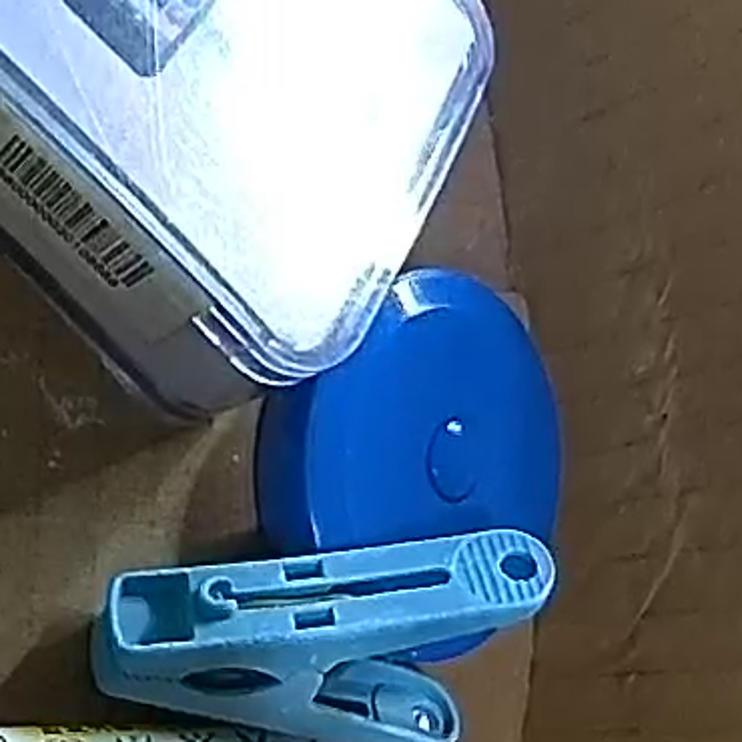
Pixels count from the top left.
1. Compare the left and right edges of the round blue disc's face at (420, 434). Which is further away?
Right
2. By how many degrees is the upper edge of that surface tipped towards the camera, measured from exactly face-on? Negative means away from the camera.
-7
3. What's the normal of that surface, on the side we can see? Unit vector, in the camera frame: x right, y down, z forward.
(0.67, -0.13, -0.73)
